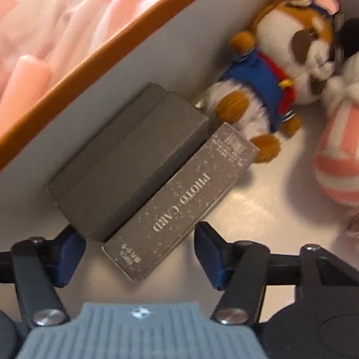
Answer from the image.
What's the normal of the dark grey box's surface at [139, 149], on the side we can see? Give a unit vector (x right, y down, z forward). (0.04, -0.24, -0.97)
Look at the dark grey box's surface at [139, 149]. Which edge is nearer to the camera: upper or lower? lower
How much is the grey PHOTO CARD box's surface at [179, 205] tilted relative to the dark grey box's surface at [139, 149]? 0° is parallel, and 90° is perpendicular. 10 degrees
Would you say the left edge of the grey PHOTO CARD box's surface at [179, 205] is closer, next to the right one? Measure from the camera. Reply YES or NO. YES
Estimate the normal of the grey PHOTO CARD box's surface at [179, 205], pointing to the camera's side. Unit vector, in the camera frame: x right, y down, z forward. (0.17, -0.11, -0.98)
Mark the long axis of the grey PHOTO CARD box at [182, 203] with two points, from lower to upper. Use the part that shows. [120, 269] and [242, 134]
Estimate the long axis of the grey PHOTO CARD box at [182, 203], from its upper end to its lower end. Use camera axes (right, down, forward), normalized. (-0.66, 0.73, -0.20)
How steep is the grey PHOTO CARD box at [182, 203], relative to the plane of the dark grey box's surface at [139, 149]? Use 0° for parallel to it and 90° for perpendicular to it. 1 degree
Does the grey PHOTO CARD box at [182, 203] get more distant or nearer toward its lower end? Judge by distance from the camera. nearer
